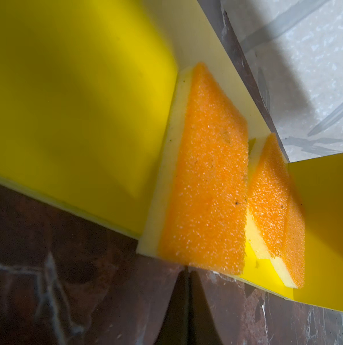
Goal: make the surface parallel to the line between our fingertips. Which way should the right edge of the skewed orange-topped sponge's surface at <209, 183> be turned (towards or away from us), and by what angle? Turn it 42° towards us.
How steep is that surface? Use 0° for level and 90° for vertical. 6°.
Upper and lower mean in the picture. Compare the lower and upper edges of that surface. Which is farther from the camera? Upper.
